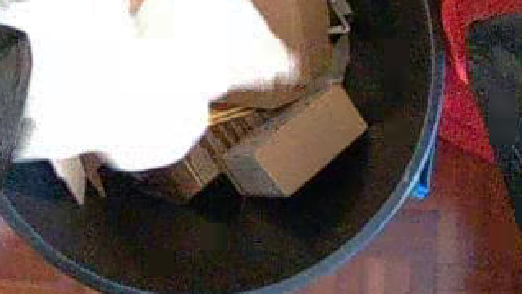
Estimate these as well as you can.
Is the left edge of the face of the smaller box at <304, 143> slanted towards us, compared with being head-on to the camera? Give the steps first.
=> Normal (right, down, forward): (0.16, 0.07, -0.98)
Result: yes
